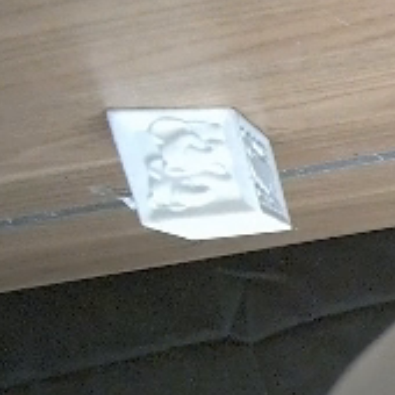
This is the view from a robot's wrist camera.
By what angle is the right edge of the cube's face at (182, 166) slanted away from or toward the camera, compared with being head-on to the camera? 19 deg toward
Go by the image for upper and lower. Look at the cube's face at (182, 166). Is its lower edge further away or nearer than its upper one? nearer
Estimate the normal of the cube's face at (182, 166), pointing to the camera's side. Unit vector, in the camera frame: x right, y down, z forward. x=-0.31, y=-0.11, z=-0.94
